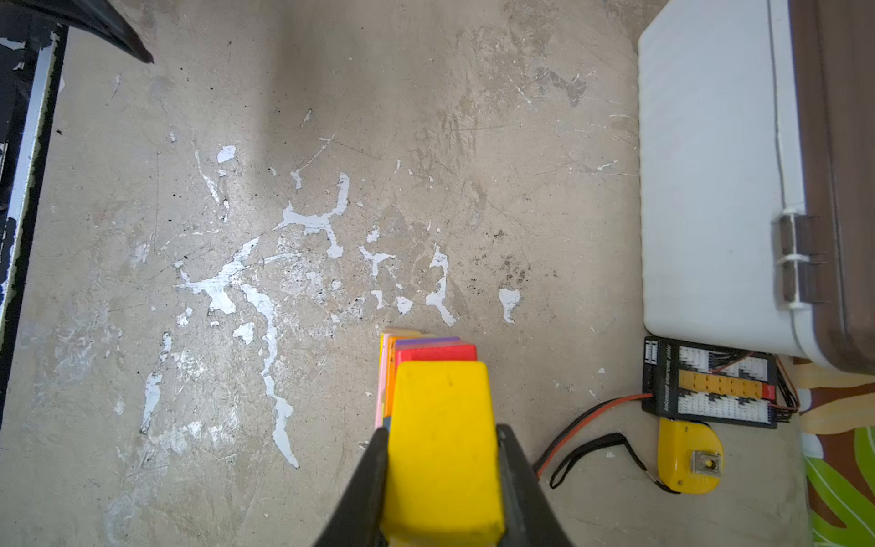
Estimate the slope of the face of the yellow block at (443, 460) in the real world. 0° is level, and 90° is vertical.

40 deg

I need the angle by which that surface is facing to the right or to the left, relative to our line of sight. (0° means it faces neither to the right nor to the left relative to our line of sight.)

to the right by 2 deg

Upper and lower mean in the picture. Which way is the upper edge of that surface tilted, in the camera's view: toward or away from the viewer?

away from the viewer

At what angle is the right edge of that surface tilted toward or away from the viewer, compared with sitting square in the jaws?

away from the viewer by 1 deg

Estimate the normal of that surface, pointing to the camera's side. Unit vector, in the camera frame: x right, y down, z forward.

x=0.03, y=-0.72, z=-0.70

